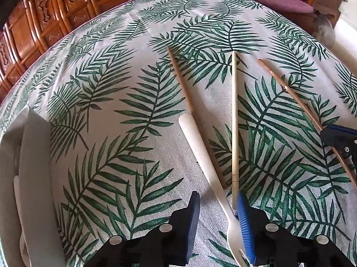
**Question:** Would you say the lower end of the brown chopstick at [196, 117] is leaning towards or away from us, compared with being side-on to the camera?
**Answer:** towards

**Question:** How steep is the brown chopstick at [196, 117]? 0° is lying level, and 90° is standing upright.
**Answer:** 2°

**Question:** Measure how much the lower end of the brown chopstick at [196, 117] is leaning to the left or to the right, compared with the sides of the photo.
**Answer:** 22° right

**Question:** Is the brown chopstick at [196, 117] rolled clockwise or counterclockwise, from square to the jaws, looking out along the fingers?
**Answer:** CCW

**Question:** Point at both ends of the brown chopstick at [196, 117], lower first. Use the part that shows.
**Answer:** [226, 189] and [167, 46]

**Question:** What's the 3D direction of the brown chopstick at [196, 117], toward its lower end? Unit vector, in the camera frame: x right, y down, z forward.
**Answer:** (0.29, 0.83, -0.47)

